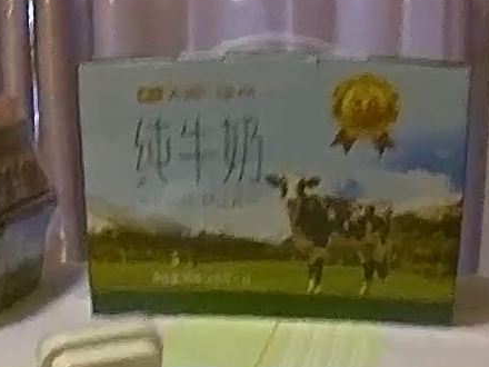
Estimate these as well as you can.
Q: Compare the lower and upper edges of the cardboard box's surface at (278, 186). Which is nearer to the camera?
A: the upper edge
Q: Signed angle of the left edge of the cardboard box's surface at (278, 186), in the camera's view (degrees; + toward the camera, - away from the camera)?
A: -5
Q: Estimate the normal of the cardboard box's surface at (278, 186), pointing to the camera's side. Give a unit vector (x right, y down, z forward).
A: [-0.12, 0.14, -0.98]
